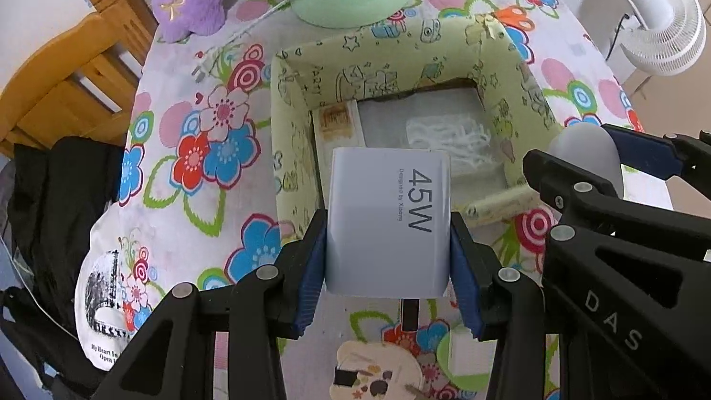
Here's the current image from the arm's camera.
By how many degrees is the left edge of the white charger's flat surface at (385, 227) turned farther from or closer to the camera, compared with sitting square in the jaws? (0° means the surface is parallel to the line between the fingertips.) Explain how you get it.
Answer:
Normal (right, down, forward): [-0.13, -0.10, -0.99]
Line between the fingertips: [1.00, 0.01, -0.09]
Result: 3 degrees farther from the camera
